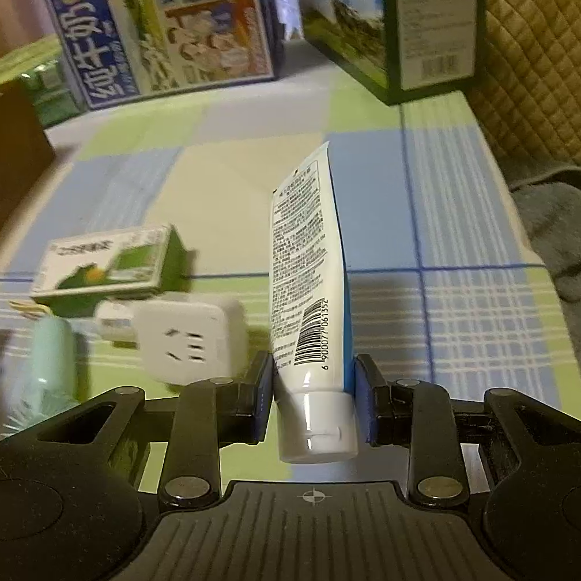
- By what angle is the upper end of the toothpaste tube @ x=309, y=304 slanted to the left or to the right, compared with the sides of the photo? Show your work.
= Ends: upper x=300, y=145; lower x=320, y=462
Result: 4° left.
